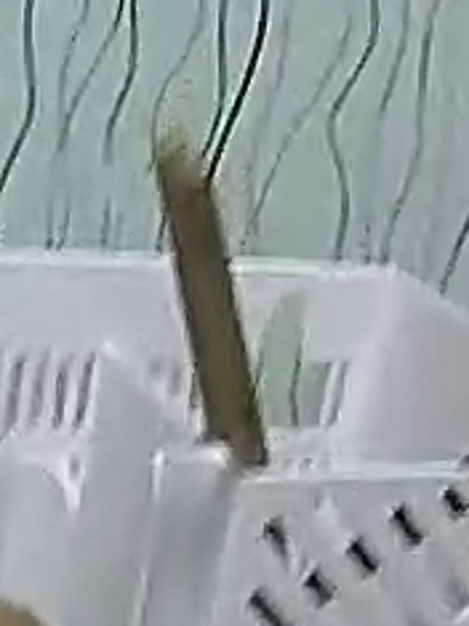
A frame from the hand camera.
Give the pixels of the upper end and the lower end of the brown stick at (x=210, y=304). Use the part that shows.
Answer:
(x=174, y=137) and (x=242, y=472)
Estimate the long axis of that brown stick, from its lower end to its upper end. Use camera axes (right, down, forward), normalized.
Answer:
x=-0.12, y=-0.65, z=-0.75
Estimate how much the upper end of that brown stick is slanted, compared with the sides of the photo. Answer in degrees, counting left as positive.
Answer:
11
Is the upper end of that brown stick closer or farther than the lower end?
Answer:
Closer
